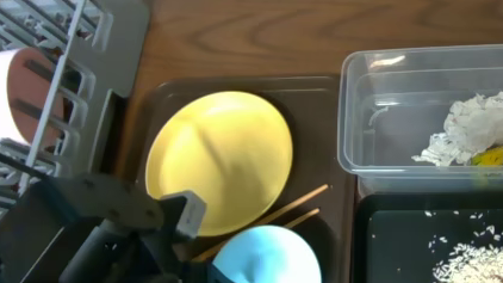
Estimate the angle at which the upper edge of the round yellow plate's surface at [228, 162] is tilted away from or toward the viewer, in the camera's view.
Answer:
away by 22 degrees
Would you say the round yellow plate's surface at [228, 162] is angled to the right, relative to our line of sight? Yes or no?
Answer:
no
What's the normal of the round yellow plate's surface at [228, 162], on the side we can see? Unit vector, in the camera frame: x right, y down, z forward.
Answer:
[-0.38, -0.39, -0.84]
